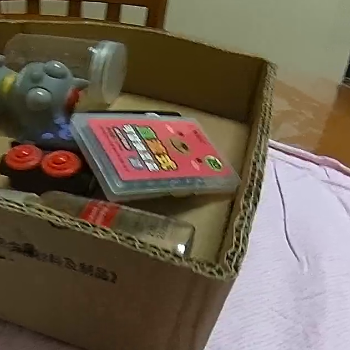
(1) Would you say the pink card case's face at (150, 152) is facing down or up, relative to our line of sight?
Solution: up
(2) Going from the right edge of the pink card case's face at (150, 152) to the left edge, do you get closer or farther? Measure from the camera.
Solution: closer
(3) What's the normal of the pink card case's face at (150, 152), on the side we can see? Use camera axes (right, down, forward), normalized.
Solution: [0.47, -0.65, -0.60]
